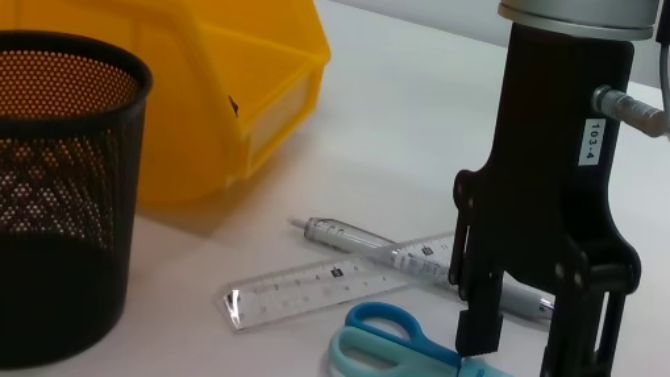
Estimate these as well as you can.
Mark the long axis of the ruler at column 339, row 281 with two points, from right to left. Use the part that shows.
column 456, row 252 and column 217, row 312
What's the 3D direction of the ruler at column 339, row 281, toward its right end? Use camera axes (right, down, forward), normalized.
(0.89, -0.15, 0.42)
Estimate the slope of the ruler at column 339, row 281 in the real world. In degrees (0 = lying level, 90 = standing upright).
4 degrees
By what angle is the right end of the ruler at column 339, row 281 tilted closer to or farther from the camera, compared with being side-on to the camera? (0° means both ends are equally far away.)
25 degrees farther
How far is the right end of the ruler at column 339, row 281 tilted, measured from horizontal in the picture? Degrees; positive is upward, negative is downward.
14
